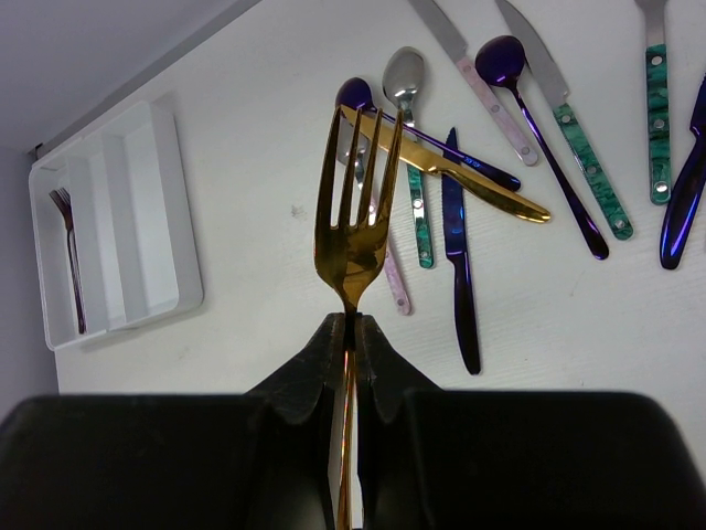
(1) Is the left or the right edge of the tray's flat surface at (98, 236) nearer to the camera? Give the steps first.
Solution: Normal (right, down, forward): [-0.44, -0.04, -0.90]
Result: right
